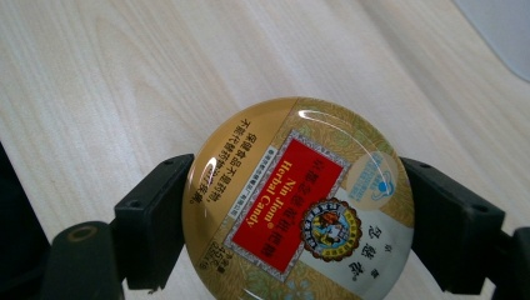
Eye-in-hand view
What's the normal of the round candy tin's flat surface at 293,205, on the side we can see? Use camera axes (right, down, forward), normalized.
[-0.01, -0.13, -0.99]
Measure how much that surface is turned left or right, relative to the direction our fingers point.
1 degree left.
